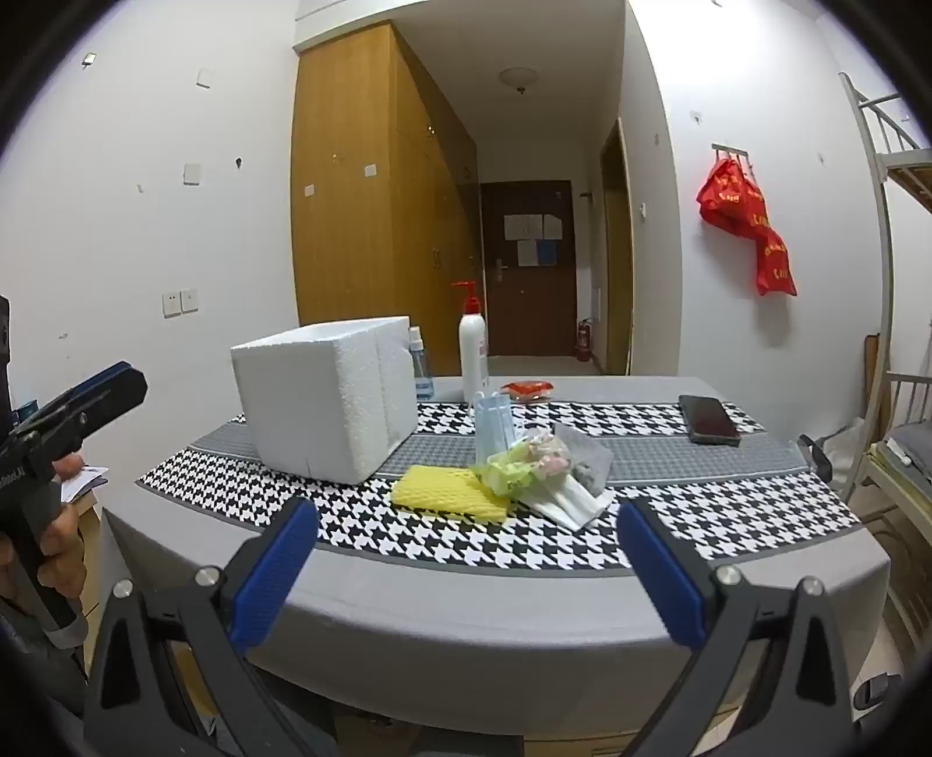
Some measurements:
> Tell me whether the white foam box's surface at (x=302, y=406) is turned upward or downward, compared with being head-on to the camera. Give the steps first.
Normal (right, down, forward): (-0.25, 0.27, -0.93)
Result: Down.
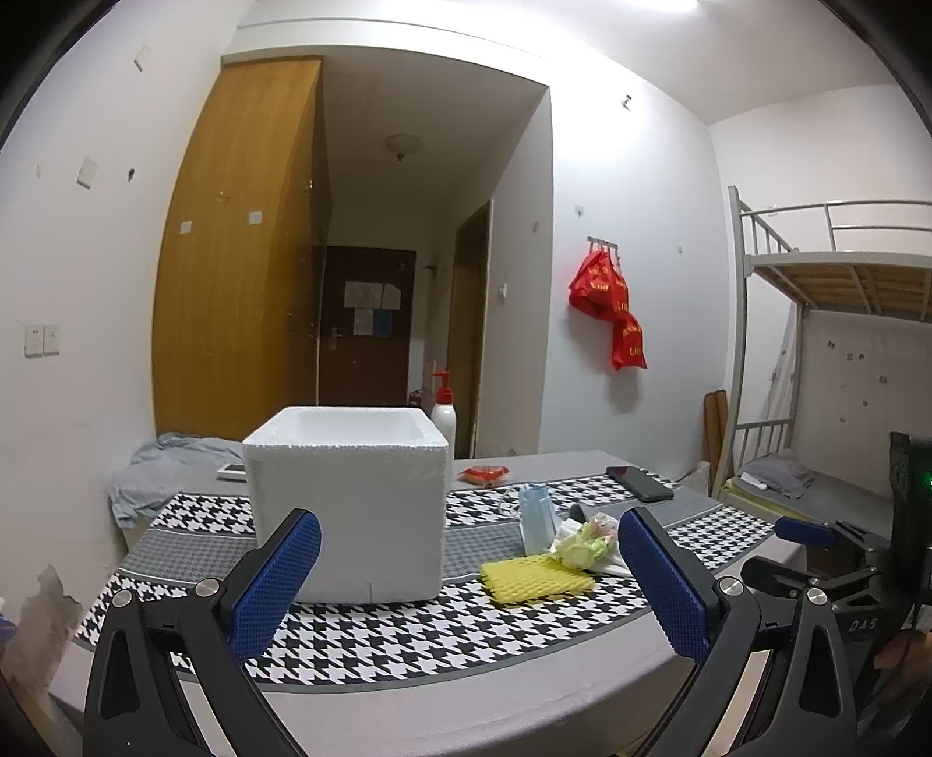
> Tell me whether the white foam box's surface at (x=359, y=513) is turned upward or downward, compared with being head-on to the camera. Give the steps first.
Normal (right, down, forward): (0.26, 0.09, -0.96)
Result: Down.
